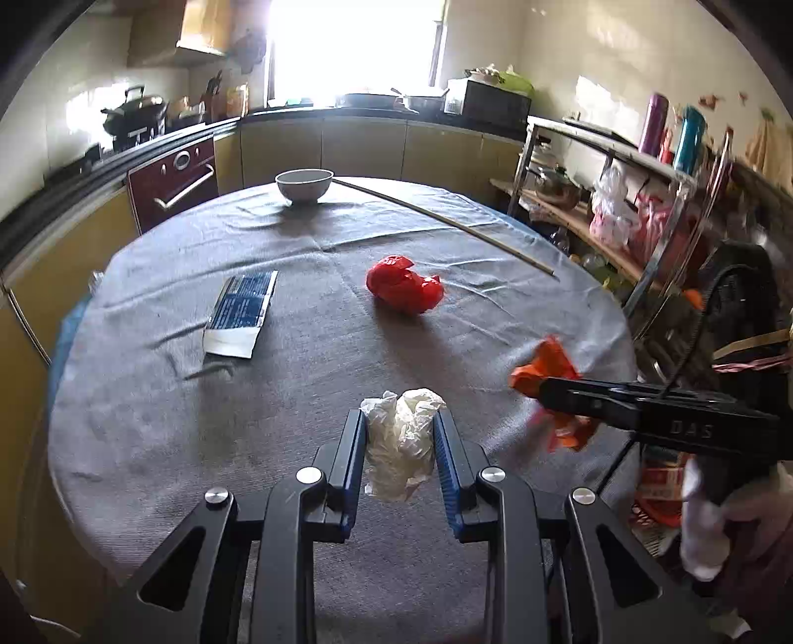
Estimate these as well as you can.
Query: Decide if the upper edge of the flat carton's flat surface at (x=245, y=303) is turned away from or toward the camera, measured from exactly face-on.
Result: away
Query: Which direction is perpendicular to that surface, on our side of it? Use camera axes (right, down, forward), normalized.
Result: (0.13, -0.74, -0.65)
